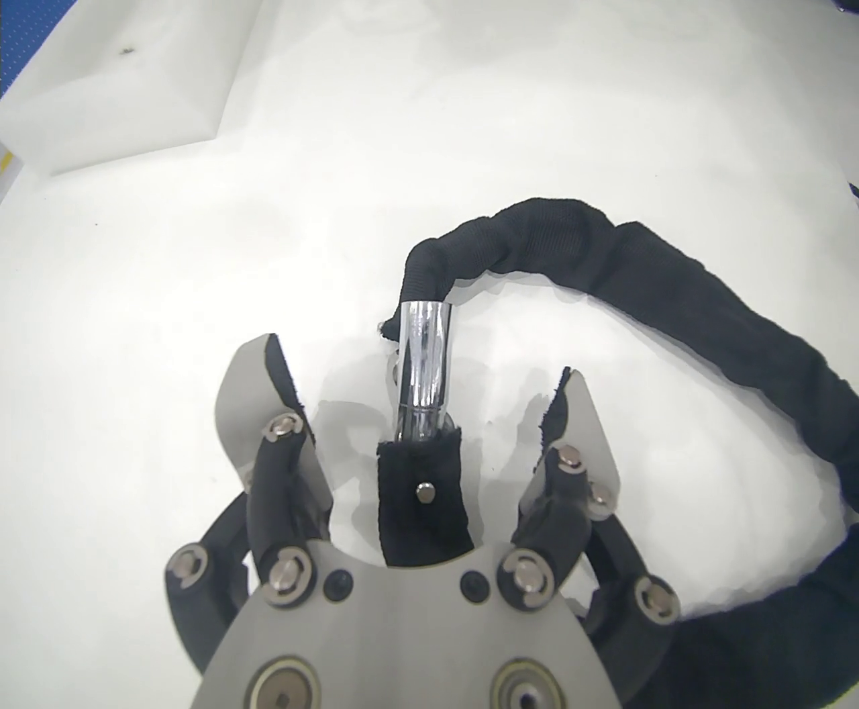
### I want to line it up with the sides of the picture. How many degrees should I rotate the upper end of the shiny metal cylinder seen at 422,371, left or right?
Turn it left by 3°

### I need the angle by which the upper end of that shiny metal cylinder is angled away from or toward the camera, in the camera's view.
Toward by 6°

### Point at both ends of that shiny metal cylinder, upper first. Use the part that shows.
426,301 and 419,442

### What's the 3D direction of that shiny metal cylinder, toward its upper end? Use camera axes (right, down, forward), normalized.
[0.05, -1.00, -0.05]

